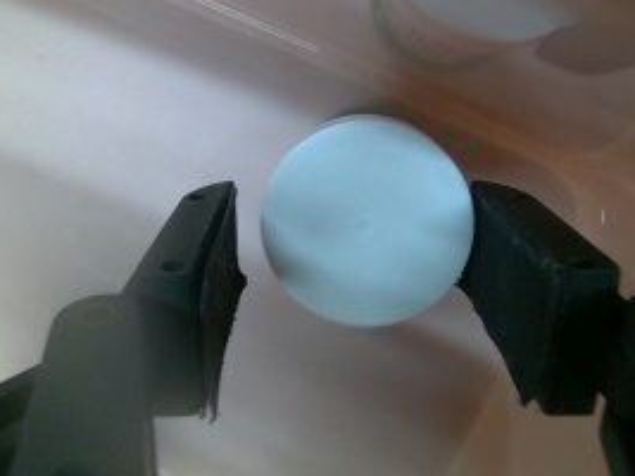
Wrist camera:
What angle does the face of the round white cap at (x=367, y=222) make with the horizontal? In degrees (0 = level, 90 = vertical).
6°.
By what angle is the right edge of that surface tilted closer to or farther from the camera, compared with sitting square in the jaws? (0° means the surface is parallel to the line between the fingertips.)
1° closer to the camera.
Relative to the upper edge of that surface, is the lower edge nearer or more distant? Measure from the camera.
More distant.
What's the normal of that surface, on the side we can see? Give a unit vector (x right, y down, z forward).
[0.01, 0.20, -0.98]
